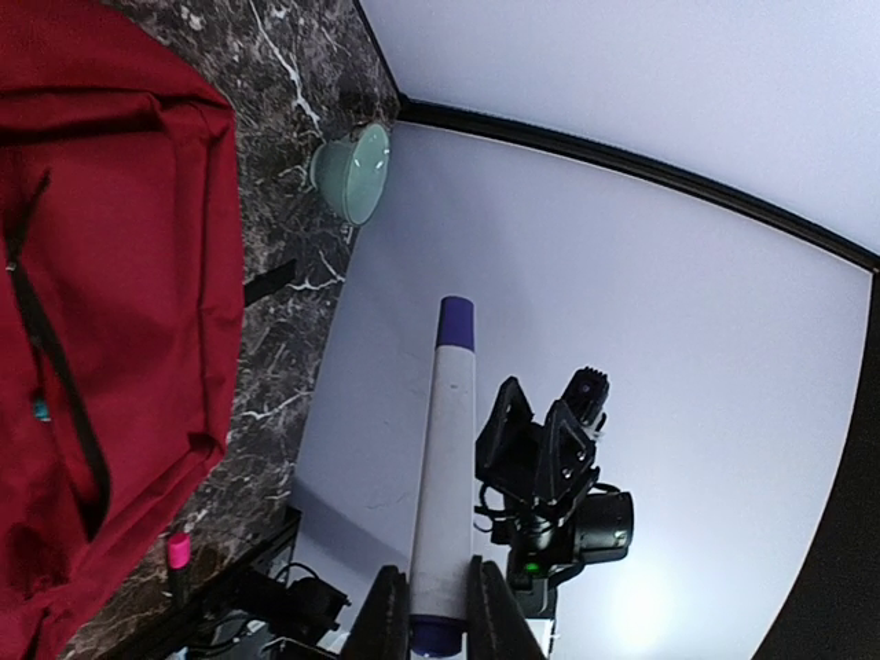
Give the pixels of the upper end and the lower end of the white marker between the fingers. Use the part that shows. (460, 297) and (431, 656)
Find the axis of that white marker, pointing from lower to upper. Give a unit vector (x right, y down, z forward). [0.07, -0.58, 0.81]
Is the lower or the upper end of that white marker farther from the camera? Upper.
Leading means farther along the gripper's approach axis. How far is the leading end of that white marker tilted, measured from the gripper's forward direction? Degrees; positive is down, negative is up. -12
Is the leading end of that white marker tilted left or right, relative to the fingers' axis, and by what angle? 5° right.
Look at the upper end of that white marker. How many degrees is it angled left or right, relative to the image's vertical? 4° right.
